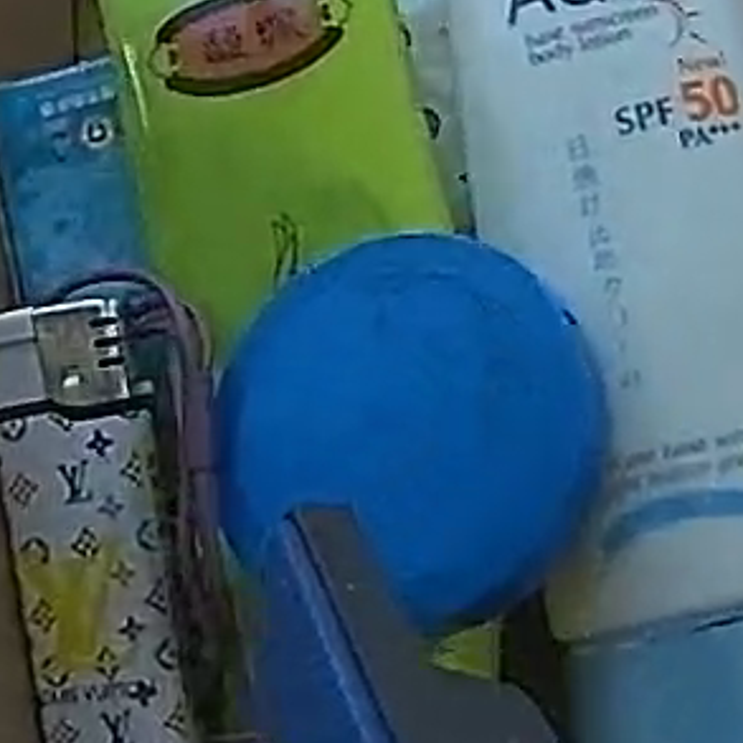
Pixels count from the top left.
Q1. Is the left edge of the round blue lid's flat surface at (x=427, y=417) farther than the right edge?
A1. Yep

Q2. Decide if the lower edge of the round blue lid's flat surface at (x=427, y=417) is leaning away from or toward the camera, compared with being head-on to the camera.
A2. Toward

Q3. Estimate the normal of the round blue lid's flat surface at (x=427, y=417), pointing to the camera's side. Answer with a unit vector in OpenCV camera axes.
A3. [-0.29, -0.28, -0.92]

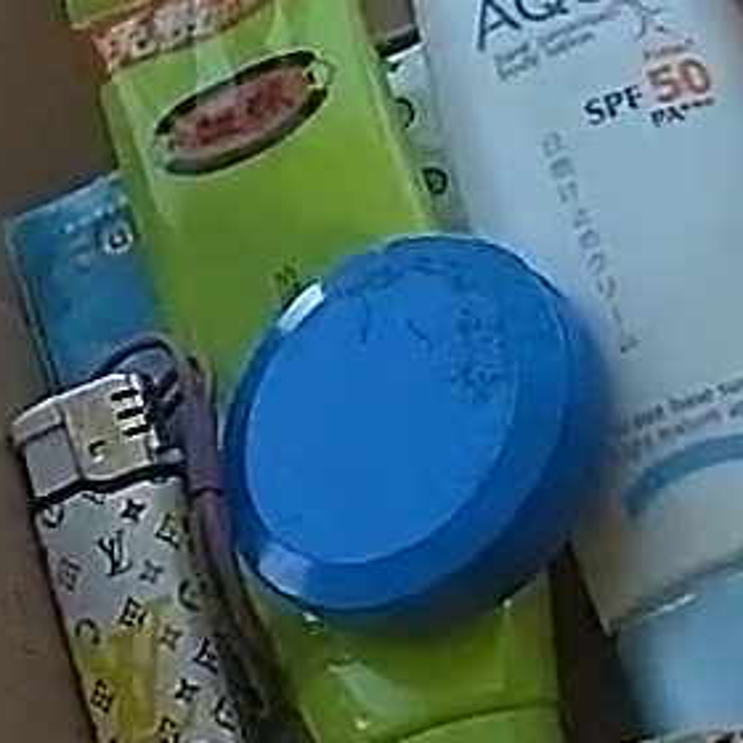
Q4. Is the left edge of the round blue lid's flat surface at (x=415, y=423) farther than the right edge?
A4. Yep

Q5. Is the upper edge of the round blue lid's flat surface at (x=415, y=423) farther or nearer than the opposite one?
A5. Farther

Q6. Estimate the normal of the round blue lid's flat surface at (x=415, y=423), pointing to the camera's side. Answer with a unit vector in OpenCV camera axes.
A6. [-0.48, -0.41, -0.77]

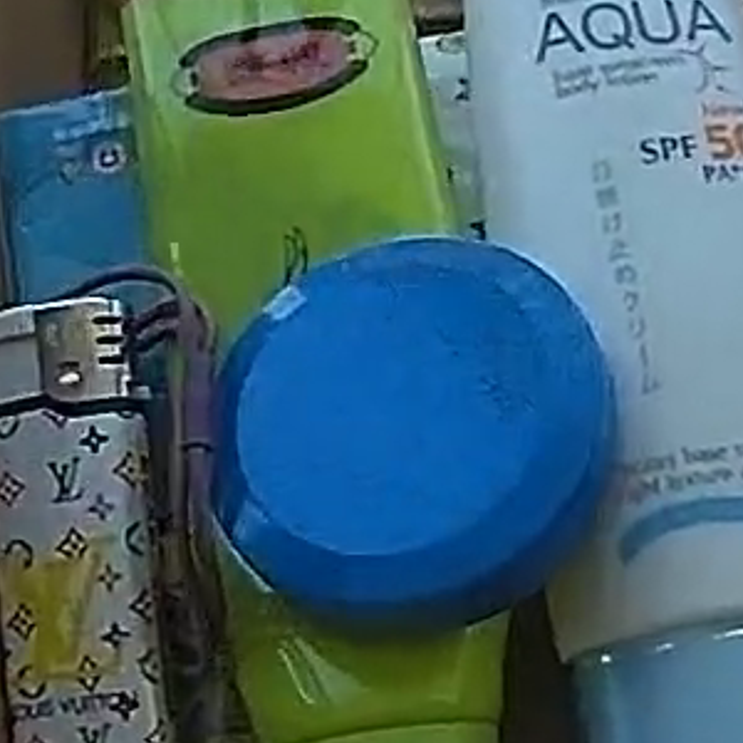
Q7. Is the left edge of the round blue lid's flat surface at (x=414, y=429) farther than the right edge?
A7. Yep

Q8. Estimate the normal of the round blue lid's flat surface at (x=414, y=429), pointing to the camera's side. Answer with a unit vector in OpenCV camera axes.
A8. [-0.25, -0.47, -0.85]

